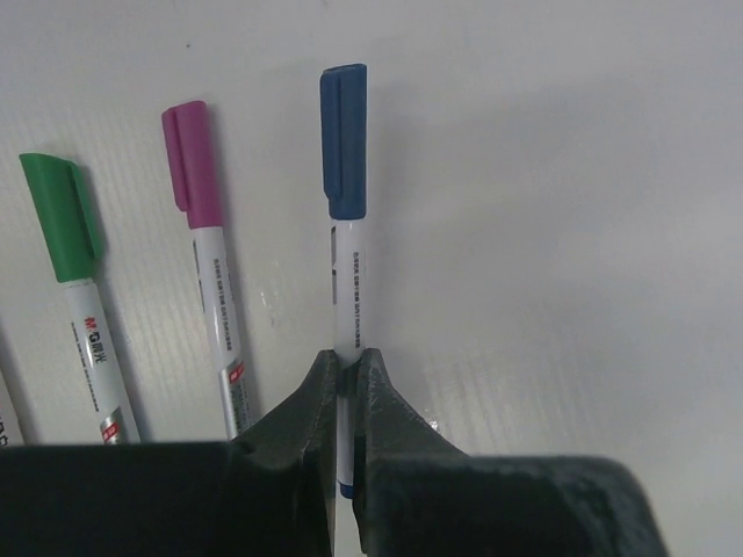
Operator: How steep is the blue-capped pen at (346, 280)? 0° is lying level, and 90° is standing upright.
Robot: 13 deg.
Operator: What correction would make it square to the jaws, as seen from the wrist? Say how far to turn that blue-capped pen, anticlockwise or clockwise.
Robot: Turn it anticlockwise by 1 deg.
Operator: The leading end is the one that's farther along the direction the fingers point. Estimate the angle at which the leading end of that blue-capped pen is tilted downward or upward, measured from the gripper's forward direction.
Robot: Up by 59 deg.
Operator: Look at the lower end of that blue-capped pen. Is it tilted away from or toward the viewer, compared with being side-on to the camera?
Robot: Away.
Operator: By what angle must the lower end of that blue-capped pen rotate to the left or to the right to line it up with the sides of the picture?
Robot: 0 deg.
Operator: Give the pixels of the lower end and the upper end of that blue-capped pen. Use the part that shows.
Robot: (348, 497) and (345, 64)
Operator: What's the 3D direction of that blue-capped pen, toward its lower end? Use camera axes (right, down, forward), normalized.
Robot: [-0.01, 0.96, 0.28]
